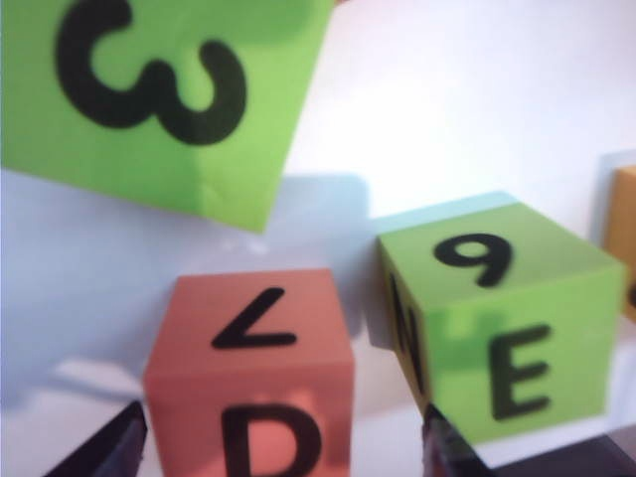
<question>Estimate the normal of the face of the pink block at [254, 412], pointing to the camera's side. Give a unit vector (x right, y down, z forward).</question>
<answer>[0.10, 0.37, -0.92]</answer>
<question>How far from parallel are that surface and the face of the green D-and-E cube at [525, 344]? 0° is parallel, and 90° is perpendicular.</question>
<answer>2 degrees</answer>
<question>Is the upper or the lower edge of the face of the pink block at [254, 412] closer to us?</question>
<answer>Upper</answer>
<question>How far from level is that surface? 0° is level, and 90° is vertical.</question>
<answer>3 degrees</answer>
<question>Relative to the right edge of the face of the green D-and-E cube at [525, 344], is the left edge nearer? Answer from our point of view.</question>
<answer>Yep</answer>
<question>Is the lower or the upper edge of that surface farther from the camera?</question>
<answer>Lower</answer>
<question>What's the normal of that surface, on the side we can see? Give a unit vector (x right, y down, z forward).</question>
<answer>[0.11, 0.39, -0.91]</answer>
